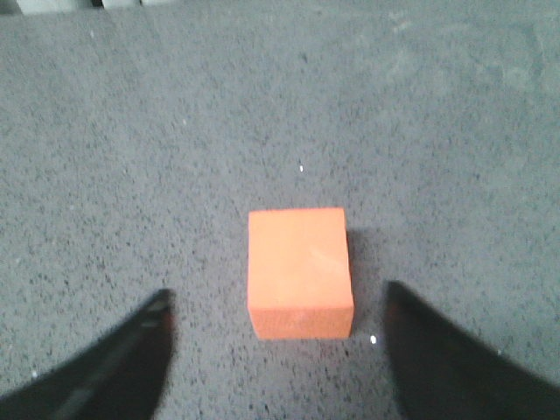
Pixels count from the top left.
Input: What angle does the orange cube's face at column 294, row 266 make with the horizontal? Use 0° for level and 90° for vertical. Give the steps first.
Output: Normal (right, down, forward): x=-0.06, y=-0.53, z=-0.85
Up: x=-0.05, y=-0.54, z=-0.84
Result: 1°.
